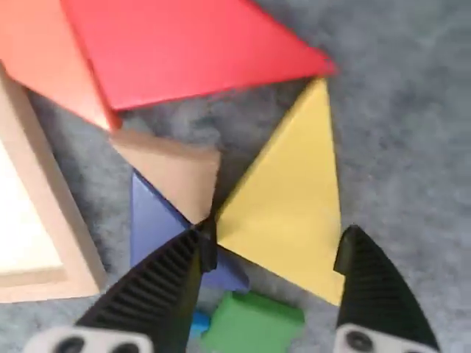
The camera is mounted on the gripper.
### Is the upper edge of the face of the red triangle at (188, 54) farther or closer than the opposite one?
Closer

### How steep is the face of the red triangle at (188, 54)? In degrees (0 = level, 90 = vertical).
2 degrees

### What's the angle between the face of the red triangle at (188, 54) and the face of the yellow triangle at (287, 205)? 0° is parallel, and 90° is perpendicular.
4 degrees

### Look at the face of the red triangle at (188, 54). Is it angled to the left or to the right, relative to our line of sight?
Left

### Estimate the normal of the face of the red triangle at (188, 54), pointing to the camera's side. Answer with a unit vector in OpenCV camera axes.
(-0.10, 0.47, -0.88)

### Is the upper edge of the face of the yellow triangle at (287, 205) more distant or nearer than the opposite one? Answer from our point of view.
Nearer

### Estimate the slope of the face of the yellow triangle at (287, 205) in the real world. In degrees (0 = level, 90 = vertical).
3 degrees

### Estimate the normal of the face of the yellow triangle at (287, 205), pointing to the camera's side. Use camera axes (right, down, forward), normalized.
(-0.04, 0.50, -0.86)

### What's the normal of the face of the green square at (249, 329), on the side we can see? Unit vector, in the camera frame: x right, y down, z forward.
(-0.07, 0.48, -0.88)

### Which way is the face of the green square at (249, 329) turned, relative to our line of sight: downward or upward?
Down

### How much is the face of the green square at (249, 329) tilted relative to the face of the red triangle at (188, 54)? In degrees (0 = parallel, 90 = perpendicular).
2 degrees

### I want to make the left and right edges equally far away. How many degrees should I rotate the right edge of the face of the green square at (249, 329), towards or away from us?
Turn it away from us by 4 degrees

